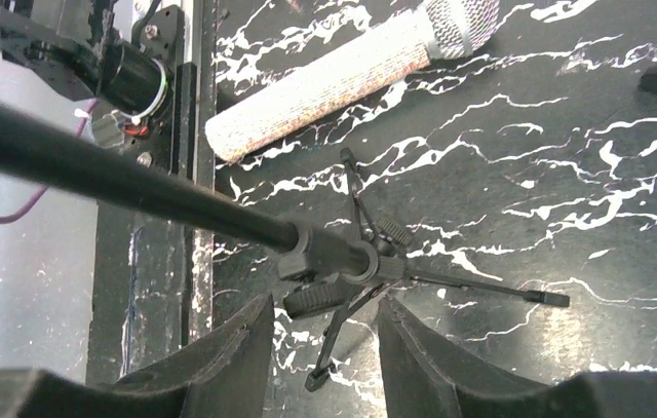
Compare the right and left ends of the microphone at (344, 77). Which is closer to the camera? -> right
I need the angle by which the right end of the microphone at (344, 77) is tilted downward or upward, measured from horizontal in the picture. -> up by 26°
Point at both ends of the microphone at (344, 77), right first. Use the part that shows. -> (498, 1) and (209, 143)
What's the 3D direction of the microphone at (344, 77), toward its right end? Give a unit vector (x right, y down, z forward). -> (0.88, -0.32, -0.35)
